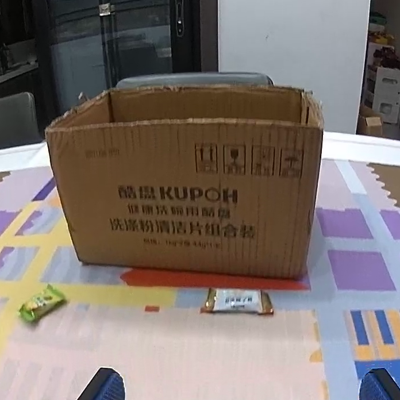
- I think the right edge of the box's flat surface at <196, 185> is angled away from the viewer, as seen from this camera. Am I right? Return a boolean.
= false
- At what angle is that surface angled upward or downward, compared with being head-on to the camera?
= 29° down
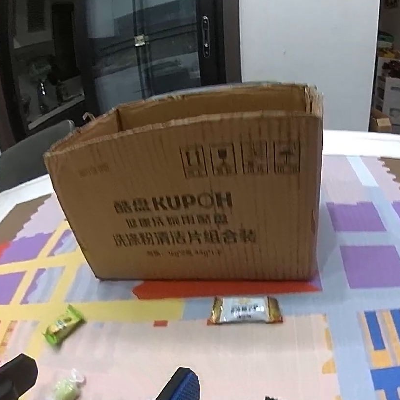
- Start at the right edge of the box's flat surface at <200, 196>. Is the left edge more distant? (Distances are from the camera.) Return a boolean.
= true
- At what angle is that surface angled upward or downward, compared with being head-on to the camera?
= 32° down
